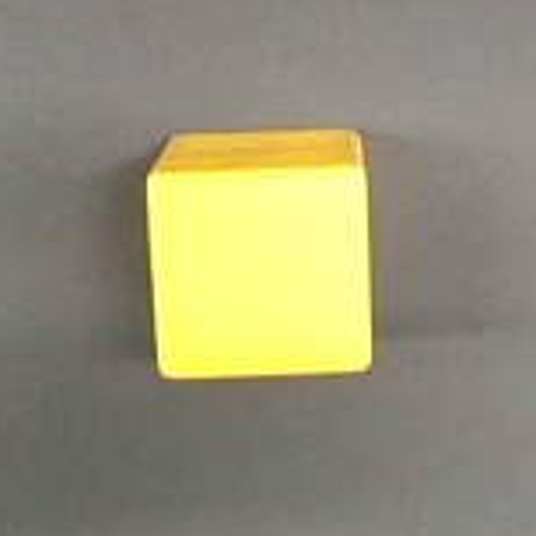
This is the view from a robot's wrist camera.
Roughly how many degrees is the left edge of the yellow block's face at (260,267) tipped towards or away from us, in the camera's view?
towards us by 1°

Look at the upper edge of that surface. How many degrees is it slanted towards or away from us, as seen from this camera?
towards us by 15°

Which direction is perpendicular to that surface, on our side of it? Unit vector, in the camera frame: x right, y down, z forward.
x=0.02, y=0.26, z=-0.97

